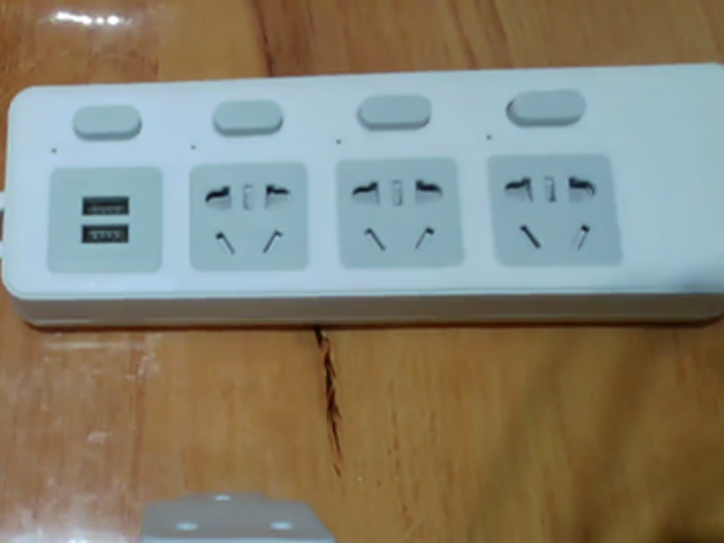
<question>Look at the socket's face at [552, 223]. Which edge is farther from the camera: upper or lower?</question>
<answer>Upper.</answer>
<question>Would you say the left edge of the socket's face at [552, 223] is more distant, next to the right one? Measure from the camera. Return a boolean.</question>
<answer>False</answer>
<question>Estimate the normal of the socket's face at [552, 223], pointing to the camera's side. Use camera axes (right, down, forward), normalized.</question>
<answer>x=0.18, y=-0.33, z=-0.93</answer>
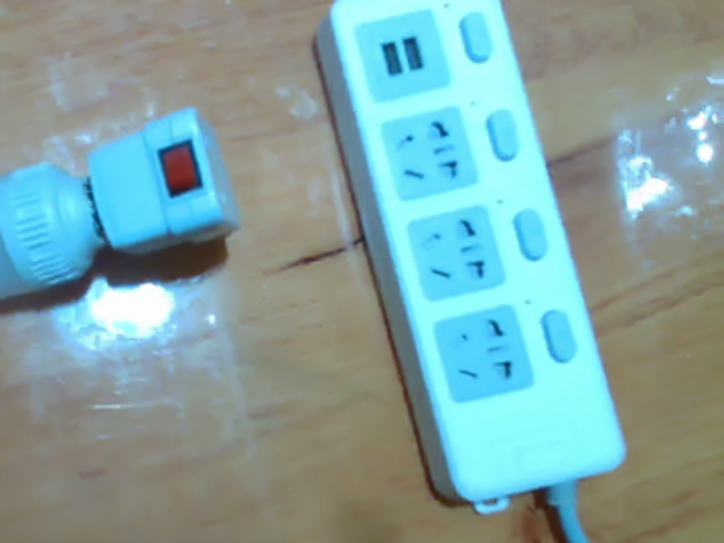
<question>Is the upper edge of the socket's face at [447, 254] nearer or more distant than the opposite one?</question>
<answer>More distant.</answer>
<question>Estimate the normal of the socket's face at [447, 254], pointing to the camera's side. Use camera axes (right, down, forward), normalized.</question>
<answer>x=0.22, y=-0.16, z=-0.96</answer>
